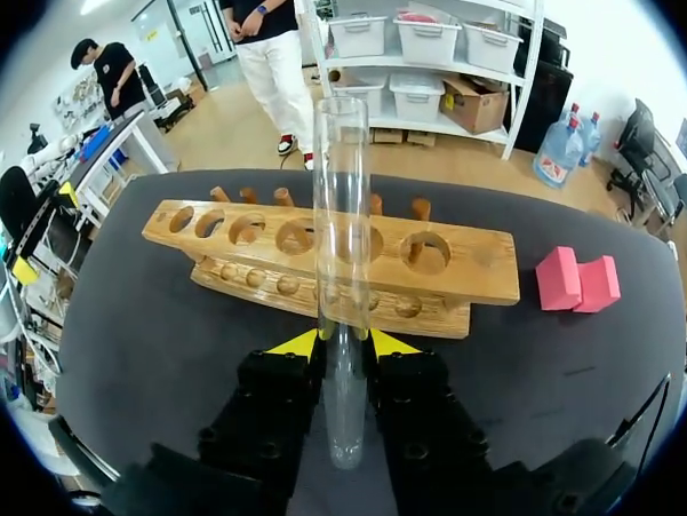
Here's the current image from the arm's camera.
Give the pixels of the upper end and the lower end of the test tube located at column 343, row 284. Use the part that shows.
column 340, row 97 and column 349, row 468
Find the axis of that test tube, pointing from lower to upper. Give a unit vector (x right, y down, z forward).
x=-0.02, y=-1.00, z=-0.08
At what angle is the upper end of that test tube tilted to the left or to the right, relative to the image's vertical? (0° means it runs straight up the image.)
left by 1 degree
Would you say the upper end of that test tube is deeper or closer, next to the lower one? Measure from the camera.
closer
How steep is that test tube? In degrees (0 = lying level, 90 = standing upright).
32 degrees
